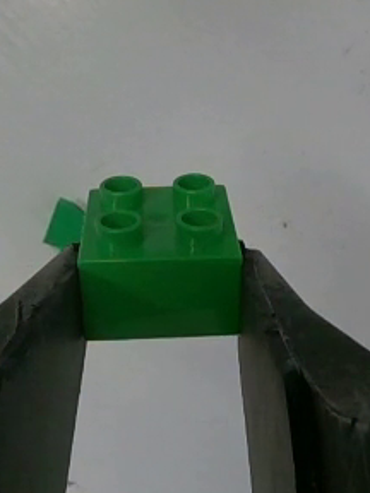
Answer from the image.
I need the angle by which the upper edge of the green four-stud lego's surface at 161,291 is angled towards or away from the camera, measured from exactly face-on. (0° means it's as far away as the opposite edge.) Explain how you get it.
Normal (right, down, forward): x=0.07, y=0.54, z=-0.84
Result: 36° towards
